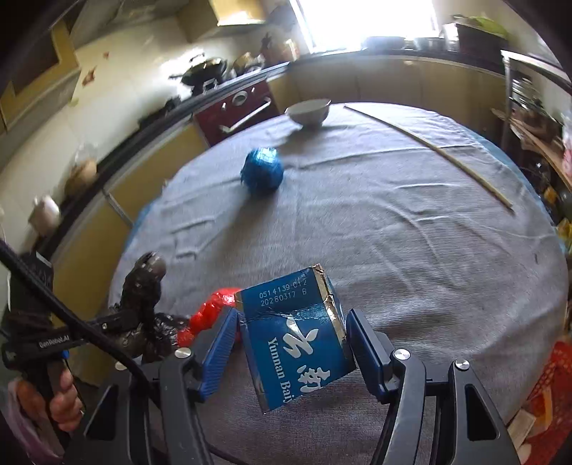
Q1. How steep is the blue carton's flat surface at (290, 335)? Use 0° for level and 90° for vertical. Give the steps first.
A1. Normal (right, down, forward): (-0.08, -0.57, -0.82)
Up: (-0.30, -0.67, -0.68)
Result: 16 degrees

